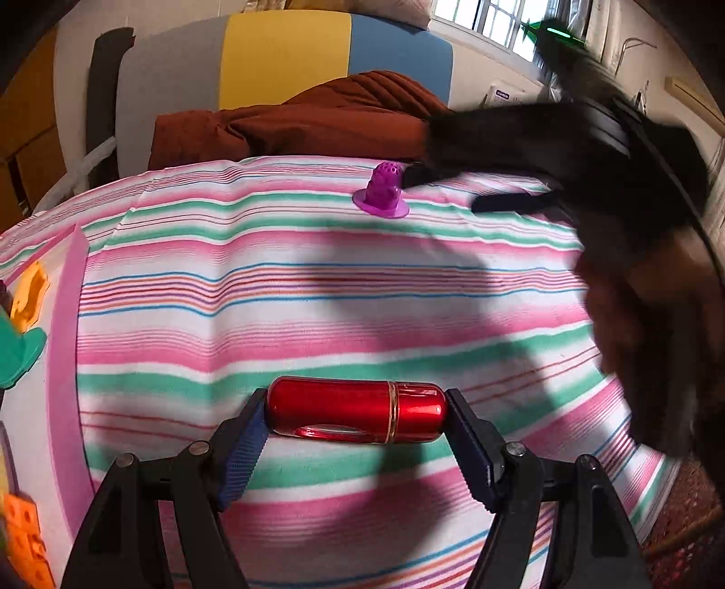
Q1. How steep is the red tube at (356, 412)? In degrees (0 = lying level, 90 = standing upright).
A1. 10 deg.

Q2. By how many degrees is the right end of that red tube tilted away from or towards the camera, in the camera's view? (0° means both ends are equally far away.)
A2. Towards by 1 deg.

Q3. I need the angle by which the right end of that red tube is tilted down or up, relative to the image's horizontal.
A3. Down by 2 deg.

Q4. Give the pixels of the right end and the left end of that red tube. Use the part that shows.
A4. (446, 411) and (266, 406)

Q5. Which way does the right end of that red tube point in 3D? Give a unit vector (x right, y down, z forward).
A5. x=1.00, y=0.02, z=-0.01

